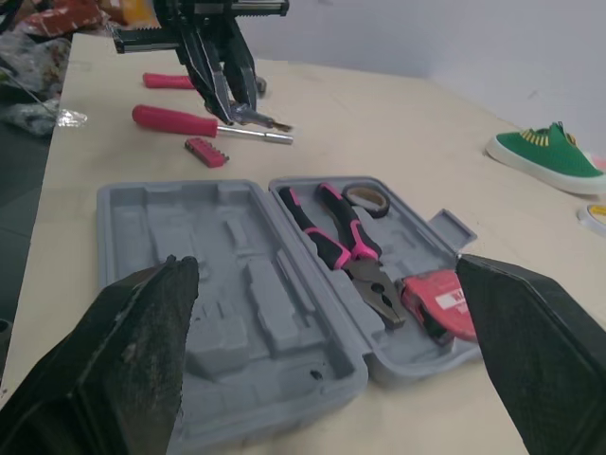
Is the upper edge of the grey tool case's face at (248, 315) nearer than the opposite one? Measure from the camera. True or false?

false

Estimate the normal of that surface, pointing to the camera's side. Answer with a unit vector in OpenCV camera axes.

x=0.10, y=-0.78, z=-0.61

